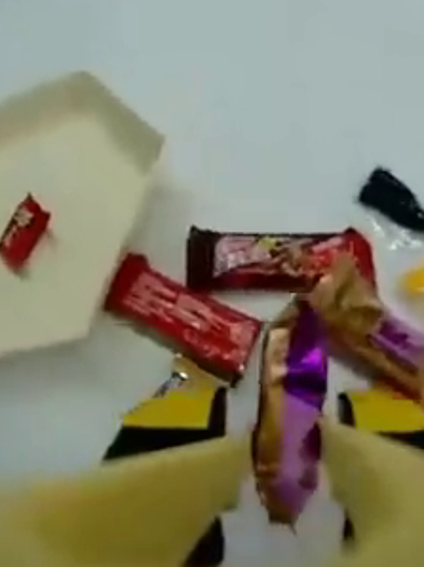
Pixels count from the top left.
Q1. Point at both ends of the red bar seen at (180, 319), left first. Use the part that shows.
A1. (112, 276) and (251, 359)

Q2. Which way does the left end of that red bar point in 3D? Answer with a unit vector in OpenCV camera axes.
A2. [-0.83, -0.44, 0.35]

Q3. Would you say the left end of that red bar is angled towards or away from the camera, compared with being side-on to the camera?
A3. away

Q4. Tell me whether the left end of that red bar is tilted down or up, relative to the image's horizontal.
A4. up

